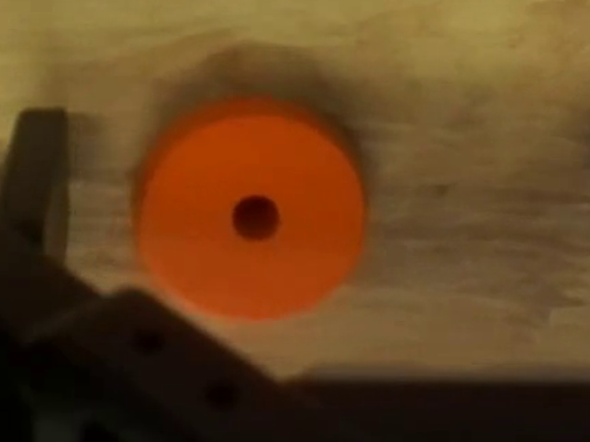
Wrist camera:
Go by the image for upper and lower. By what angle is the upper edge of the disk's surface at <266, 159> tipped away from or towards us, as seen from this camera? 20 degrees towards us.
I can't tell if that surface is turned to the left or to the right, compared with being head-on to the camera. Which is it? To the right.
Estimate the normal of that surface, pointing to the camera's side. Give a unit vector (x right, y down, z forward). x=0.16, y=0.40, z=-0.90
